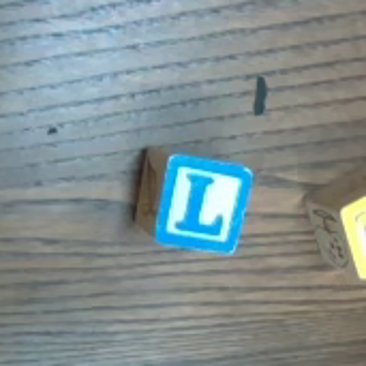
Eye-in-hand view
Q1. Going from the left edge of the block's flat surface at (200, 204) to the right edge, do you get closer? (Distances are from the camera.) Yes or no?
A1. No.

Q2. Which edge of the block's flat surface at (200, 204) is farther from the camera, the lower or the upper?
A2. The lower edge.

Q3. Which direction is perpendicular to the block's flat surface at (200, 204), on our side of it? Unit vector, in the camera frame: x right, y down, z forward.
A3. x=0.29, y=0.12, z=-0.95

